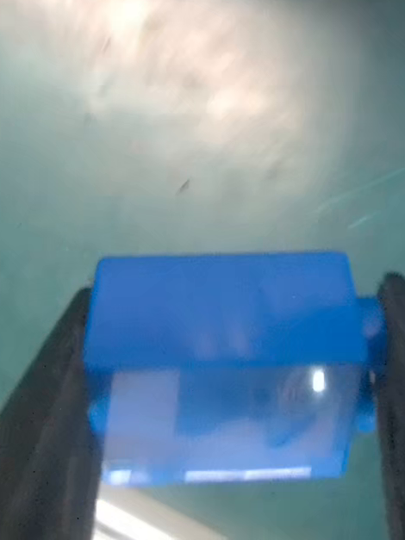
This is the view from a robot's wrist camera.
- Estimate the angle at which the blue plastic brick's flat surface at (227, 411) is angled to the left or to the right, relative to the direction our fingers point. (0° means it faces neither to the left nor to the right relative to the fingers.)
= right by 2 degrees
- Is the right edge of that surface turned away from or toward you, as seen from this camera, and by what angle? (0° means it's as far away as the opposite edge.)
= away by 5 degrees
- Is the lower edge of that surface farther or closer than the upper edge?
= farther
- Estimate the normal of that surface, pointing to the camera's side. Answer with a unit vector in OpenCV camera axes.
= [0.01, 0.73, -0.69]
